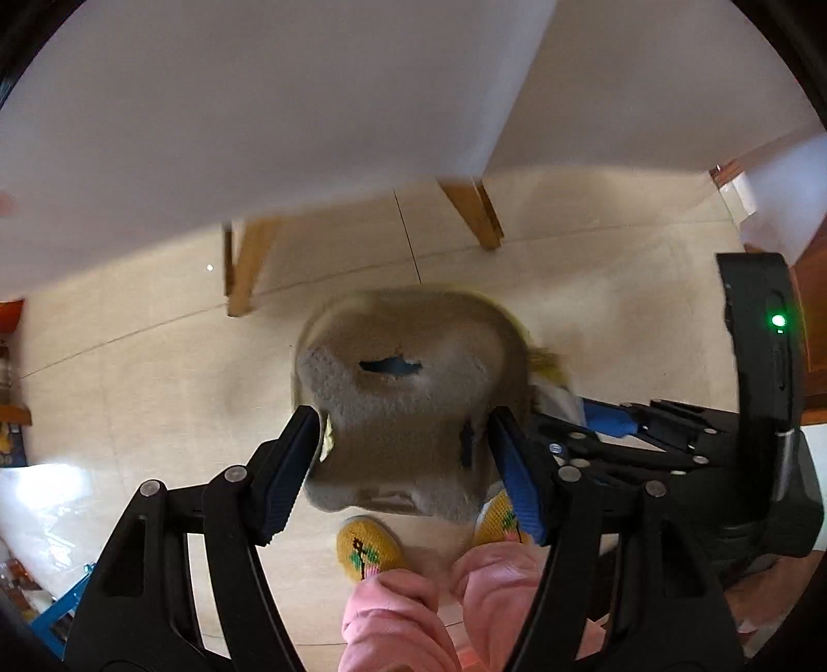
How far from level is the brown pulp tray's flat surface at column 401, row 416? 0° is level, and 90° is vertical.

10 degrees.

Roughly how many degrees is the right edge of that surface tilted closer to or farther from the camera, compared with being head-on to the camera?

2 degrees closer to the camera.

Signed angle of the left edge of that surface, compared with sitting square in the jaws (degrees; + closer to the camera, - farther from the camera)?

-2

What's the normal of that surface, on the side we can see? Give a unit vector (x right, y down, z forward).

x=0.00, y=-0.02, z=-1.00

